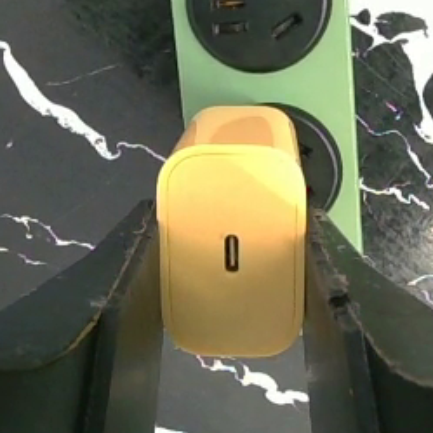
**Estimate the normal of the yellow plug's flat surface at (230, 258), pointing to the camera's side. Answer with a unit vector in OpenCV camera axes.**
(-0.09, 0.39, -0.92)

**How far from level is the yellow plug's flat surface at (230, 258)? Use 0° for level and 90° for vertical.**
6°.

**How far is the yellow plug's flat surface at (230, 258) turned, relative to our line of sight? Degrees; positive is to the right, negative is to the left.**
-4

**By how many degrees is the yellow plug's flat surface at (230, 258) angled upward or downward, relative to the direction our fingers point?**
Up by 33°.

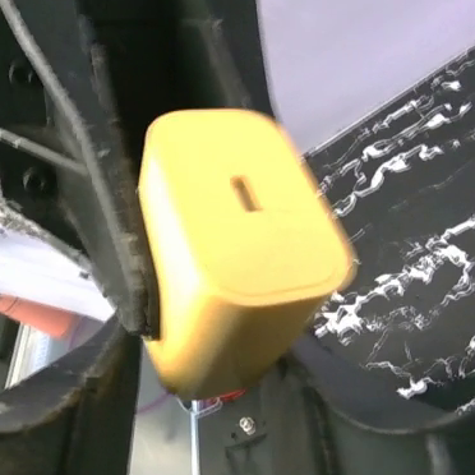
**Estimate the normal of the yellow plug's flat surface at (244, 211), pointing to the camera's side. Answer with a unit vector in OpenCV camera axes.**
(0.10, -0.53, -0.84)

